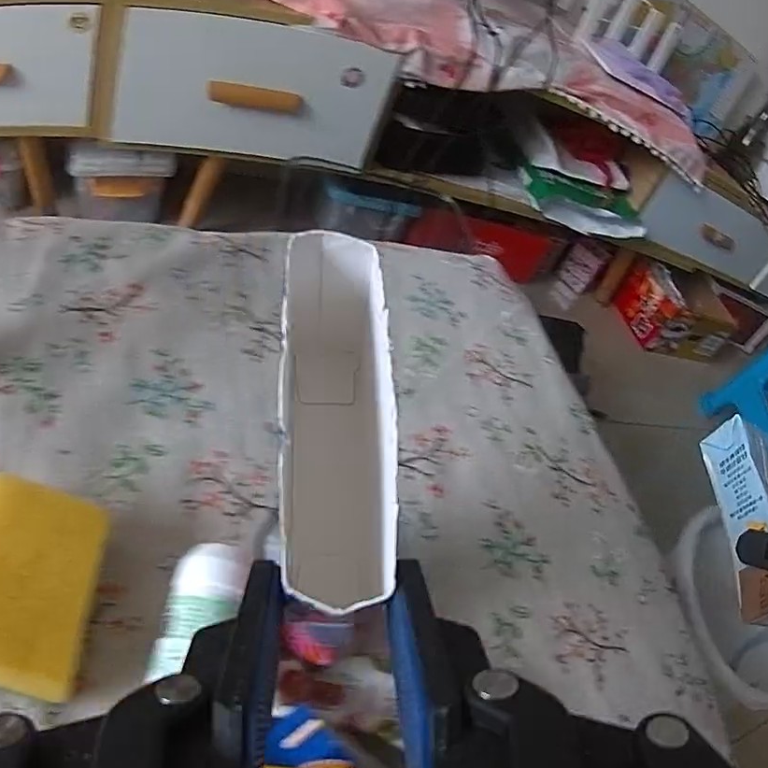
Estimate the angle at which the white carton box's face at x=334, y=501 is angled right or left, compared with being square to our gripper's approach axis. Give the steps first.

Normal (right, down, forward): x=0.03, y=-0.52, z=-0.85
Fingers: x=-0.10, y=-0.18, z=0.98
Result: left by 5°

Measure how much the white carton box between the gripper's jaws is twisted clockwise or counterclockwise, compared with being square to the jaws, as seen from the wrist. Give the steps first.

Ends: upper x=338, y=231; lower x=334, y=615
Axis, lower to upper (right, down, forward): x=-0.03, y=-0.88, z=0.48
Fingers: x=-0.10, y=-0.18, z=0.98
Result: clockwise by 1°

